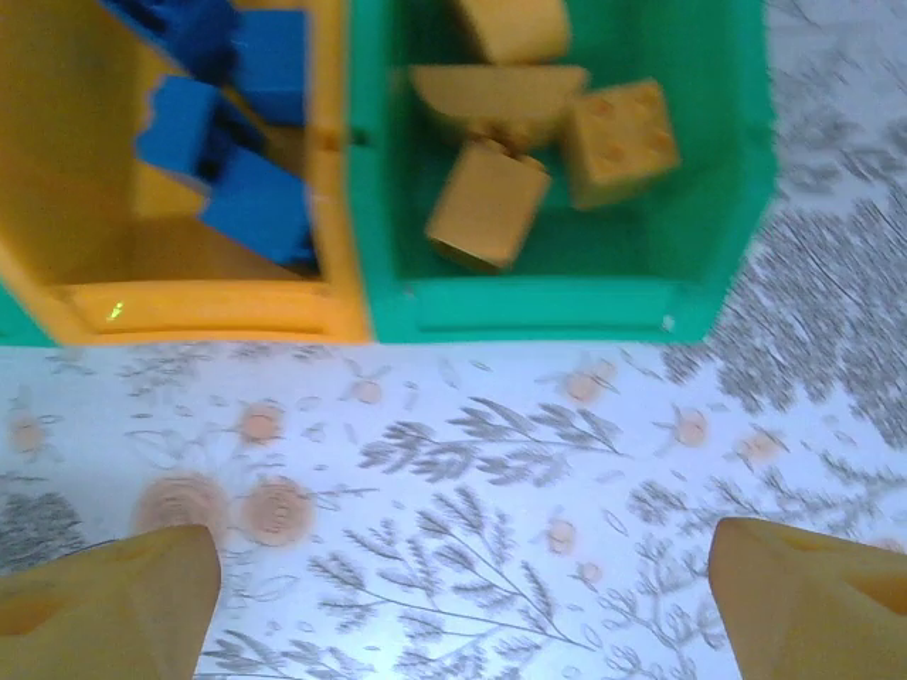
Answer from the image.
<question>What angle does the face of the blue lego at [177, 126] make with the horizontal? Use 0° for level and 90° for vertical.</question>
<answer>2 deg</answer>
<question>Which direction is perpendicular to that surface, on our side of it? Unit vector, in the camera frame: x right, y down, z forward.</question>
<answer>x=-0.02, y=-0.07, z=-1.00</answer>
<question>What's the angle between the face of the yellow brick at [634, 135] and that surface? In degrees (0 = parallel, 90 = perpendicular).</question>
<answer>6 deg</answer>
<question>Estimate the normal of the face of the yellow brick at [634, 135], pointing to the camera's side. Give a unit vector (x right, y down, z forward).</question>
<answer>x=-0.09, y=0.01, z=-1.00</answer>
